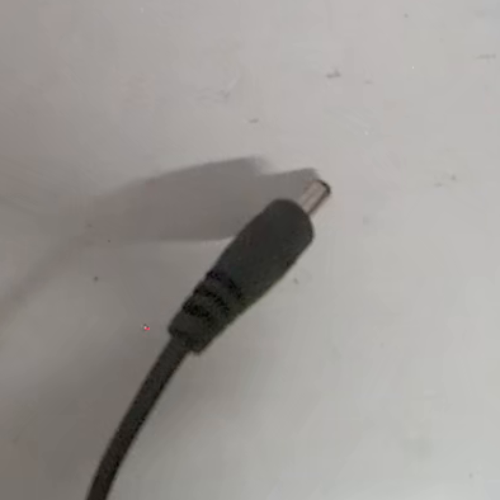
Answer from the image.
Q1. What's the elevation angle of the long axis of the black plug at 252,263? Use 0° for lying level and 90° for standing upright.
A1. 22 degrees

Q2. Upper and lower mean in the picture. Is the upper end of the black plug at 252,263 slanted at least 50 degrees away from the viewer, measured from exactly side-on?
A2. No

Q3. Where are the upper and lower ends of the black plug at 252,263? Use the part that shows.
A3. 324,182 and 180,344

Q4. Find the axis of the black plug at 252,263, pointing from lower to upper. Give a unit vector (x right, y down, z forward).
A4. (0.58, -0.59, 0.56)

